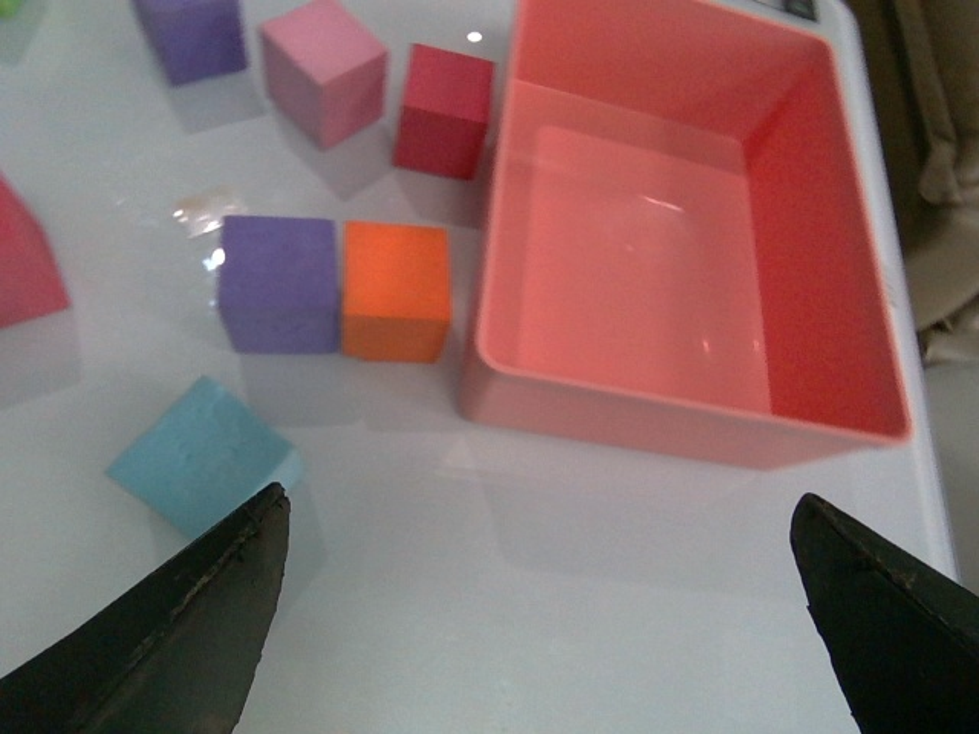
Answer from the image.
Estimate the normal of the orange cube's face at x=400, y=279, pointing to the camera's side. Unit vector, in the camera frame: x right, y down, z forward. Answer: x=0.25, y=-0.36, z=-0.90
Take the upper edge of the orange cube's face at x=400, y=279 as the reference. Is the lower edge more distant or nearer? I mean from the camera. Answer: Nearer.
